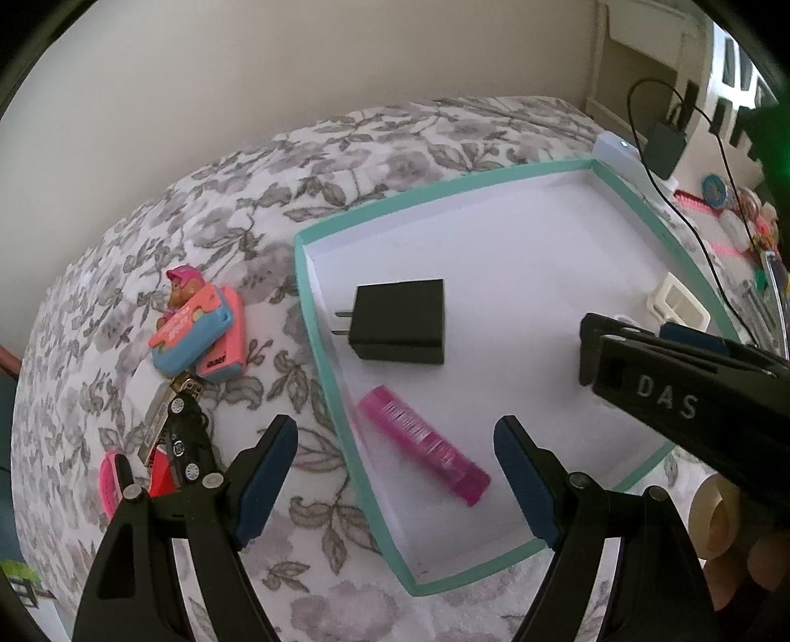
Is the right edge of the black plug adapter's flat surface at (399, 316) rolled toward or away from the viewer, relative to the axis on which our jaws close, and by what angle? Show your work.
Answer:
Normal (right, down, forward): x=-0.21, y=-0.45, z=-0.87
Line between the fingertips: x=1.00, y=0.01, z=0.02
Result: 13 degrees toward
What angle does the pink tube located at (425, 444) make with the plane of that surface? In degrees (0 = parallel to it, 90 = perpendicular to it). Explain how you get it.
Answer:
Ends: right (485, 494); left (367, 391)
Axis, left to right (right, down, forward): x=0.72, y=0.55, z=-0.42
Other normal: x=-0.21, y=-0.45, z=-0.87
Result: 2 degrees
